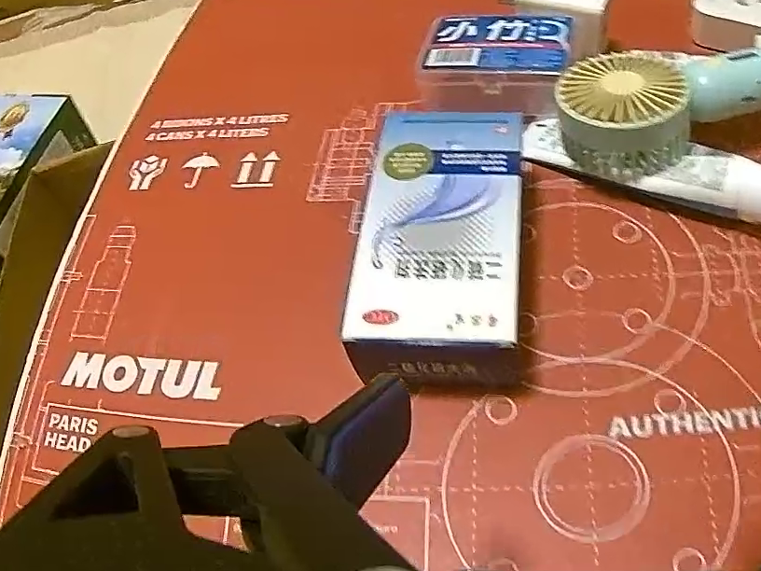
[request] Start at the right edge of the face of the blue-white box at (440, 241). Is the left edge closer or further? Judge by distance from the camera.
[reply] further
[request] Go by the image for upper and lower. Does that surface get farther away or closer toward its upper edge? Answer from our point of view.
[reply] farther away
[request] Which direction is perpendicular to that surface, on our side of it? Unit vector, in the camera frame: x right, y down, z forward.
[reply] x=-0.19, y=-0.54, z=-0.82
